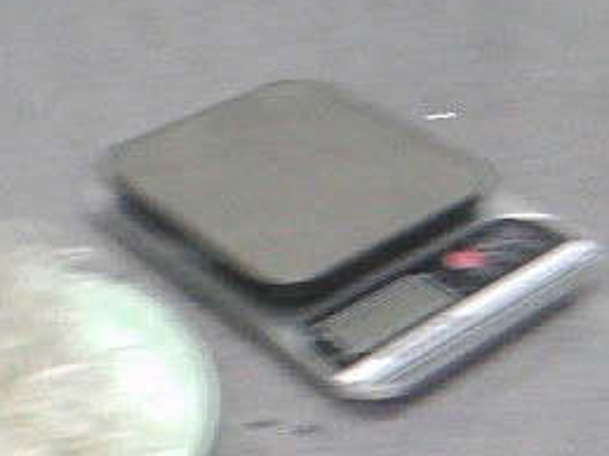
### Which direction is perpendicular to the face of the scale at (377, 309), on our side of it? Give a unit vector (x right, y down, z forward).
(0.08, -0.77, -0.63)

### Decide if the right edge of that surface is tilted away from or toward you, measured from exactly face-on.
Away from me

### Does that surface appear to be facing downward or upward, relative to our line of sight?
Upward

